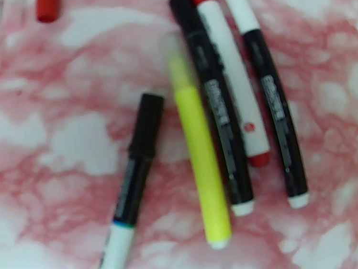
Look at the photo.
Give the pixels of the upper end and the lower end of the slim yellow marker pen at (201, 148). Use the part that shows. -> (172, 50) and (220, 248)
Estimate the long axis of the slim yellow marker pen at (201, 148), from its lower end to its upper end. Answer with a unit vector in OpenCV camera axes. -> (-0.25, -0.96, 0.10)
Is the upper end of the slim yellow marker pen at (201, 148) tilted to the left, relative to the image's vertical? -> Yes.
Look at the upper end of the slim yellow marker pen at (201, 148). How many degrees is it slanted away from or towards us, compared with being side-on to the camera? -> 2 degrees away from us.
